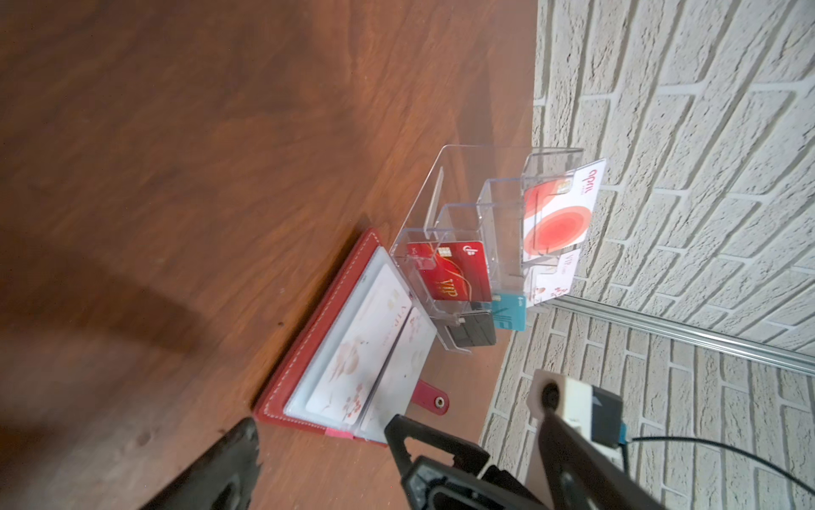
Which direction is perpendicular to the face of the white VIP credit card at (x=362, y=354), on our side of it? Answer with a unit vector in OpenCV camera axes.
(0.83, 0.17, -0.53)
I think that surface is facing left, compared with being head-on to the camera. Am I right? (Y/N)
N
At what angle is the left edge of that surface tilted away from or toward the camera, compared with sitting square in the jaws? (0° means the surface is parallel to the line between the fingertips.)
54 degrees toward the camera
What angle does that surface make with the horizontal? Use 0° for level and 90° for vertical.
3 degrees
